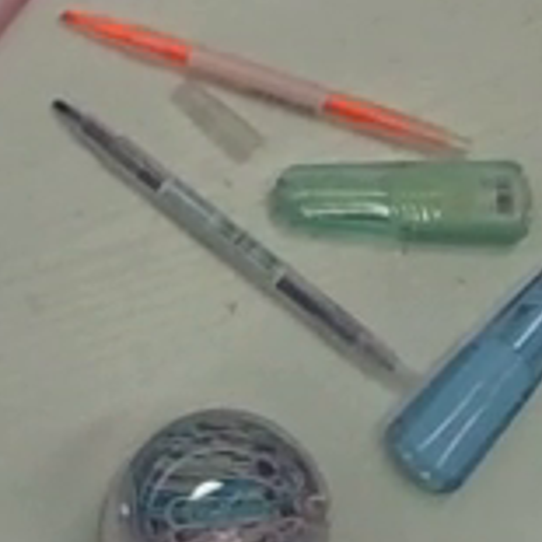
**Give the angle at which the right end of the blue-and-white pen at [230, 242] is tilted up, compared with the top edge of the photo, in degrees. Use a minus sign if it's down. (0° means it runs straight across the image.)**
-38

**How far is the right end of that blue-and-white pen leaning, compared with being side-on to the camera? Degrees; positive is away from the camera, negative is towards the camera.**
-2

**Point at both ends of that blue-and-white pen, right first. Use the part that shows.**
[413, 384] and [53, 104]

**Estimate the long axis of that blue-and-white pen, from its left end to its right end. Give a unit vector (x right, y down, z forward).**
x=0.80, y=0.60, z=0.00

